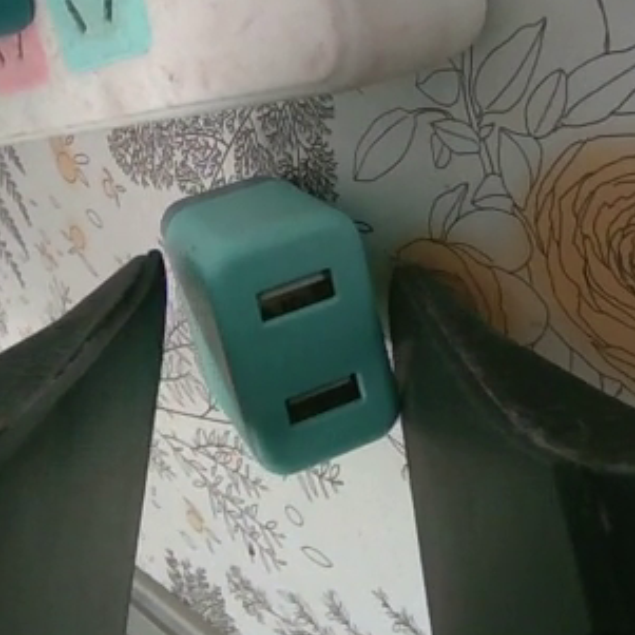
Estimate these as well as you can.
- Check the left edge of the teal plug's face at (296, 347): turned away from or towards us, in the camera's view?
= towards us
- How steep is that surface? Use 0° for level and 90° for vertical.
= 60 deg
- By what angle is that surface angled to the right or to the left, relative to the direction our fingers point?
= 14 deg to the right
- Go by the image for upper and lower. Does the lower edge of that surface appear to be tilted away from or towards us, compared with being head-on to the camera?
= away from us
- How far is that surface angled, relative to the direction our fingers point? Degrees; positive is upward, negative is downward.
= 42
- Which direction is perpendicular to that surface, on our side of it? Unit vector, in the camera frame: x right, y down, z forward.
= x=0.21, y=0.30, z=-0.93
